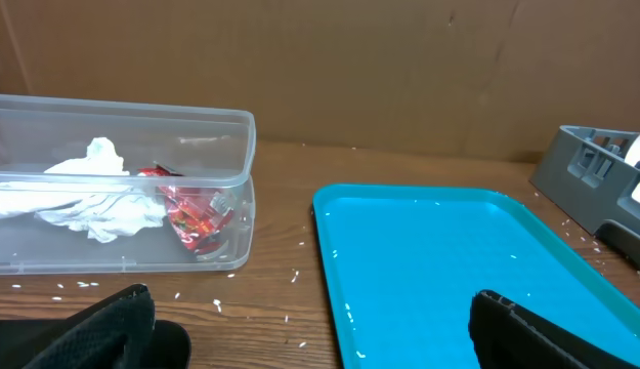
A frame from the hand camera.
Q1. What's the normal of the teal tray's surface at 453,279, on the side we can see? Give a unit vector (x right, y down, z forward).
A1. x=0.12, y=-0.86, z=-0.50

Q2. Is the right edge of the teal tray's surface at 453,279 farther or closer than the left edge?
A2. farther

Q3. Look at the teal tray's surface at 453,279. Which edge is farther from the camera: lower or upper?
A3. upper

